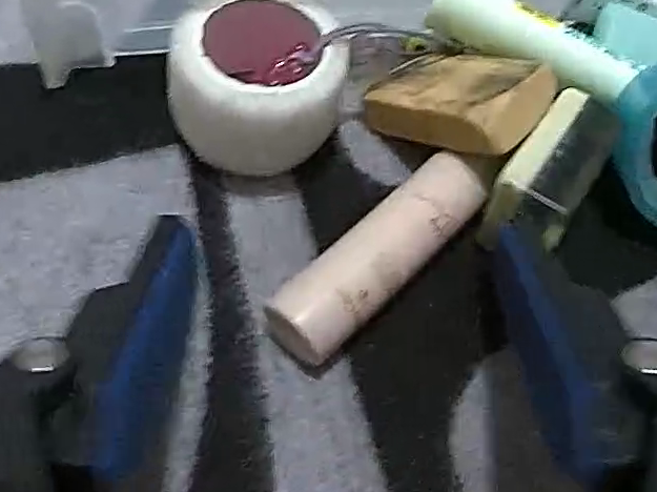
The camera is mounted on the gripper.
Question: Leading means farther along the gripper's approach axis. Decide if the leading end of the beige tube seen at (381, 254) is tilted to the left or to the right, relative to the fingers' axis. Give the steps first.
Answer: Ends: right (477, 158); left (281, 346)
Axis, left to right (right, down, forward): [0.70, -0.63, 0.35]
Fingers: [0.02, -0.52, 0.85]
Result: right

